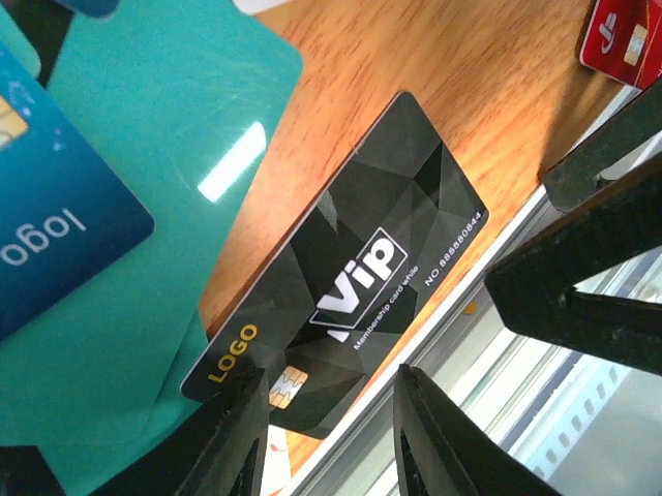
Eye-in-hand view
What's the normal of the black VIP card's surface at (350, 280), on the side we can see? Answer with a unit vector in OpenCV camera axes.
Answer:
(0.53, 0.34, -0.78)
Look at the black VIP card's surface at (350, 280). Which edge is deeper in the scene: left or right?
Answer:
the right edge
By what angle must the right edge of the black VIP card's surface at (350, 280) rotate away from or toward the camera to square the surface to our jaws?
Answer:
turn it toward the camera by 32°
